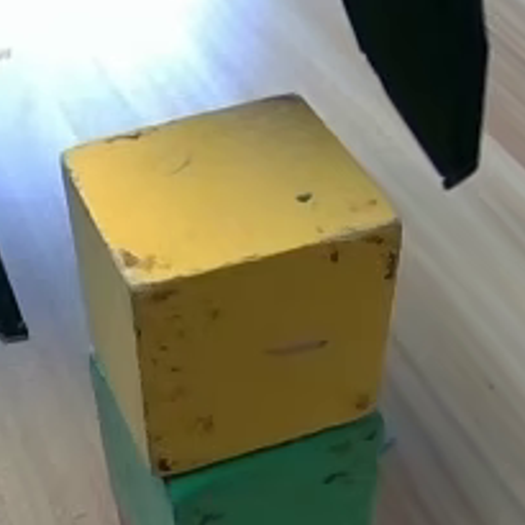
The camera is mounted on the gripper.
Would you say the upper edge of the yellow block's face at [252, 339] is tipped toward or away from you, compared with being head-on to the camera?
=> toward
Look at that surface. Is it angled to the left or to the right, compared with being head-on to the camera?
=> right
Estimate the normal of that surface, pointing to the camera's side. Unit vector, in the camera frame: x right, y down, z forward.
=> (0.34, 0.43, -0.84)
